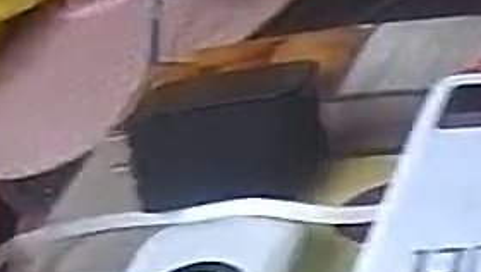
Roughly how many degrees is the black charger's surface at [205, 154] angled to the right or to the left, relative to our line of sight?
Left by 22°
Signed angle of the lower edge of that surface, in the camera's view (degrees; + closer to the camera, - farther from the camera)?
-5
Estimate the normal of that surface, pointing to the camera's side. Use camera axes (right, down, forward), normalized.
(-0.35, 0.06, -0.94)
